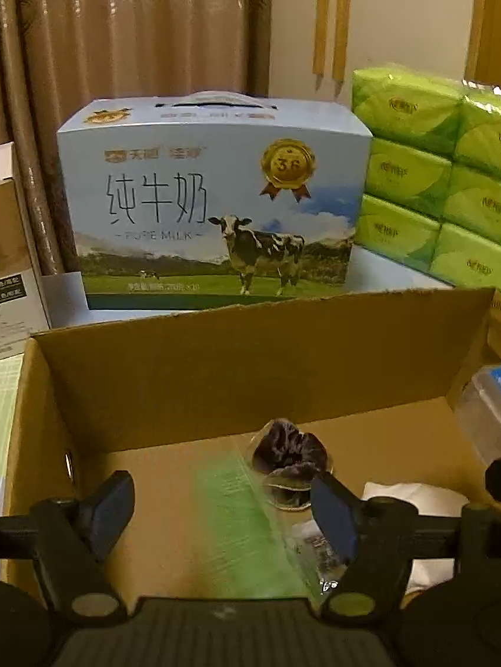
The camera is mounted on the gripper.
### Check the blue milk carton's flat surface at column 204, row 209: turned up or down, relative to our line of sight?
Down.

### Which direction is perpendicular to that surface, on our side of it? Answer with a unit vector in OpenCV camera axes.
x=0.03, y=0.64, z=-0.76

